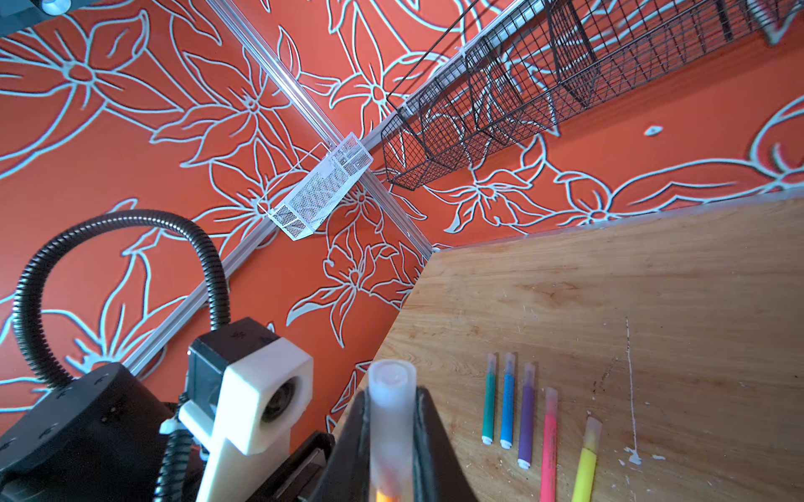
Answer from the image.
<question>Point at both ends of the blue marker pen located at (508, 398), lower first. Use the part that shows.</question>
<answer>(506, 449) and (510, 352)</answer>
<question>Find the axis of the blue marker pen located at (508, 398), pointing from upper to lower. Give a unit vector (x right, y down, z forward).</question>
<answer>(-0.31, 0.64, -0.70)</answer>
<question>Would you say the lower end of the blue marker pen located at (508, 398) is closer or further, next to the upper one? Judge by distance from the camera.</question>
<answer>Closer</answer>
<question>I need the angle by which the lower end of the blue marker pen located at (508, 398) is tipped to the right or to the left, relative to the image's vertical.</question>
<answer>3 degrees left</answer>
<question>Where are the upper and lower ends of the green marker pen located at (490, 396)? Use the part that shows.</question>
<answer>(492, 353) and (487, 445)</answer>
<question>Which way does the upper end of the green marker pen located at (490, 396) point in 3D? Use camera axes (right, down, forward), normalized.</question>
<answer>(0.29, -0.63, 0.72)</answer>
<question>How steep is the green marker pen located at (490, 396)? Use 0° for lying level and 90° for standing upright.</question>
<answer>1 degree</answer>
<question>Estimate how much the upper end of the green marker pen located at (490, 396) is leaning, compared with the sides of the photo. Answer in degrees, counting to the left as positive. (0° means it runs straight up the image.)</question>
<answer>-3</answer>
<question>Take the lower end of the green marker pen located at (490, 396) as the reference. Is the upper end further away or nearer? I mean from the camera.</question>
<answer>Further away</answer>
